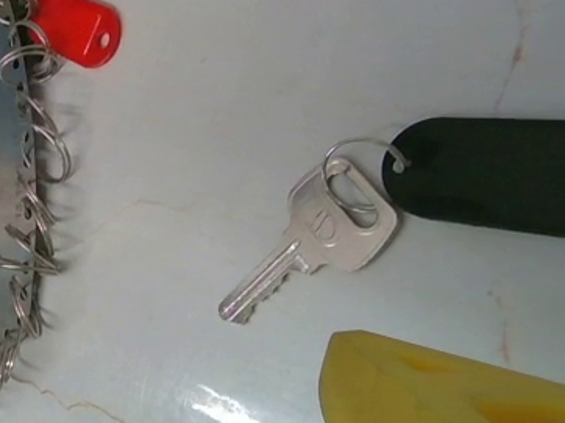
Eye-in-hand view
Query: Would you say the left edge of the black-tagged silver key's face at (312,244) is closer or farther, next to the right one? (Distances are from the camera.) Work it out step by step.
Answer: Normal (right, down, forward): (-0.51, -0.03, -0.86)
Result: farther
